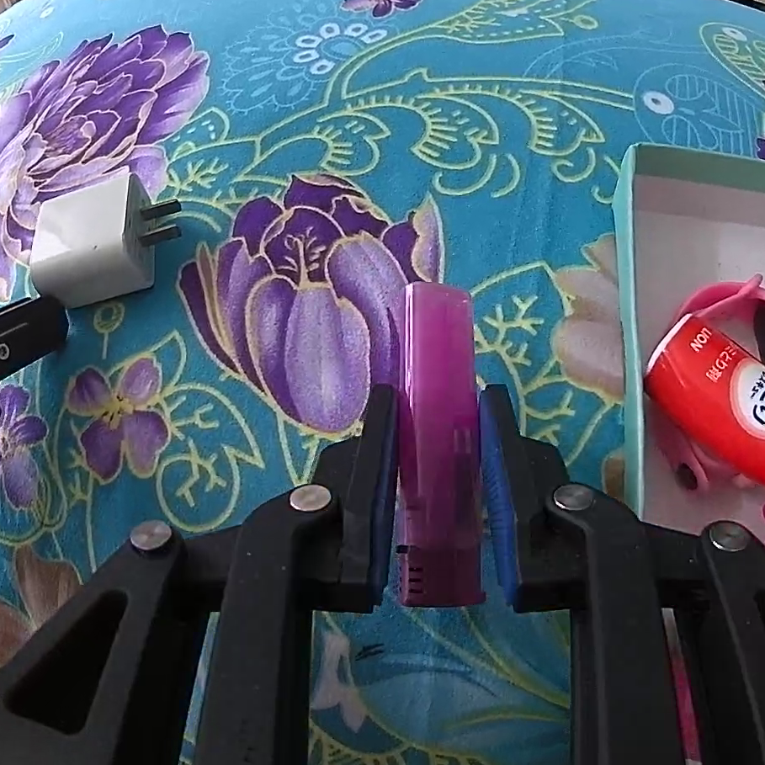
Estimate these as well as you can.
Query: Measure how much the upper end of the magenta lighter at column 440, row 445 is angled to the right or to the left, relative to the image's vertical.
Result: Left by 1 degree
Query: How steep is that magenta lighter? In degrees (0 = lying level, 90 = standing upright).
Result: 1 degree
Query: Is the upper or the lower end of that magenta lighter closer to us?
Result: Lower
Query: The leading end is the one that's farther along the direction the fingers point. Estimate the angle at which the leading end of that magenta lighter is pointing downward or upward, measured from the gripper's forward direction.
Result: Up by 41 degrees
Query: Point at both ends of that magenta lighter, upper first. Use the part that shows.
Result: column 435, row 282 and column 444, row 606
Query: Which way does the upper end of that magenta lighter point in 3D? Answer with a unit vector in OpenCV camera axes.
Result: [0.03, -0.93, 0.37]
